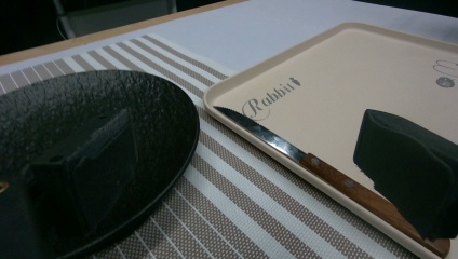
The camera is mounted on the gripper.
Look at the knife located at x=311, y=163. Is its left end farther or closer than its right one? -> Farther.
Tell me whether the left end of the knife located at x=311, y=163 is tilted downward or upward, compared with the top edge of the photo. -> Upward.
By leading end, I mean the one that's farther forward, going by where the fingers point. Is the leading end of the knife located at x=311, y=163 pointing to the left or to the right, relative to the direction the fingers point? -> To the left.
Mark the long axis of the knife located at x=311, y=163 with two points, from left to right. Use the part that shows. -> x=216, y=104 and x=449, y=251
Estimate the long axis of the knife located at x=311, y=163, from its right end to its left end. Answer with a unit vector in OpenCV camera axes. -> x=-0.68, y=-0.47, z=0.56
